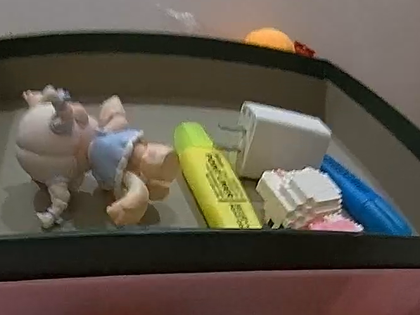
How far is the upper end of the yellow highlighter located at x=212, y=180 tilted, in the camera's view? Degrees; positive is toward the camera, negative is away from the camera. -47
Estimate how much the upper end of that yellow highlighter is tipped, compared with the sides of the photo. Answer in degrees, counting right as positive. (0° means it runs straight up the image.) -29
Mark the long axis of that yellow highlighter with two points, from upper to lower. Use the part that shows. x=180, y=123 and x=242, y=237
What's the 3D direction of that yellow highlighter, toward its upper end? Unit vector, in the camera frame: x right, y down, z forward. [-0.33, -0.57, 0.75]
